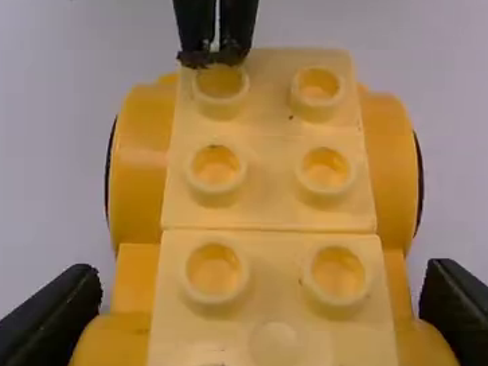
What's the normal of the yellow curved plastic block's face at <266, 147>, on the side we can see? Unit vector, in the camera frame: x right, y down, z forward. (0.00, -0.38, -0.93)
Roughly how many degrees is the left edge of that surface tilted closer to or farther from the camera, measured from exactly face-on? closer to the camera by 2 degrees
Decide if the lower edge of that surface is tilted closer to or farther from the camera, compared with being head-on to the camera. closer to the camera
